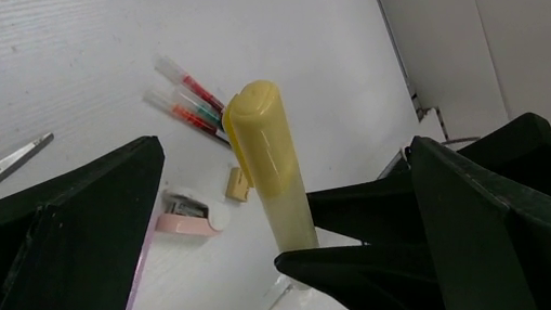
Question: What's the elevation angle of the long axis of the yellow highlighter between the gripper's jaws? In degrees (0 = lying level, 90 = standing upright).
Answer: 22°

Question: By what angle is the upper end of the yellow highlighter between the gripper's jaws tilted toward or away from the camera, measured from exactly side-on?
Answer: Toward by 47°

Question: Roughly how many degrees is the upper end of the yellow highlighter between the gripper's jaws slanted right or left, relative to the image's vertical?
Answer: Left by 20°

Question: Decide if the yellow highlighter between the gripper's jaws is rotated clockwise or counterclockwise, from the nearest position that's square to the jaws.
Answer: Counterclockwise

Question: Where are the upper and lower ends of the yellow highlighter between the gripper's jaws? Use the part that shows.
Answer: [243, 85] and [304, 251]

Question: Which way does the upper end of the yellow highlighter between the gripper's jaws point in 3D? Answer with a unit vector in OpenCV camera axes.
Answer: x=-0.24, y=-0.68, z=-0.69

